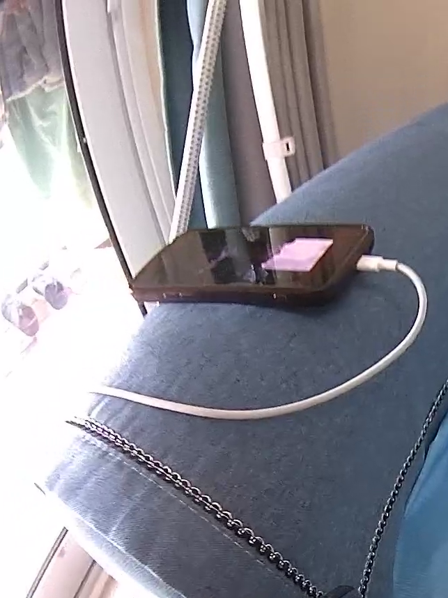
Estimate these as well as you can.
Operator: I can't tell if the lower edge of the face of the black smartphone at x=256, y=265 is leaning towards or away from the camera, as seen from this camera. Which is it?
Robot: Towards
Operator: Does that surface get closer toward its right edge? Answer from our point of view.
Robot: Yes
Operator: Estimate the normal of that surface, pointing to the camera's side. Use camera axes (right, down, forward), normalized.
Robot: x=-0.32, y=-0.80, z=-0.51
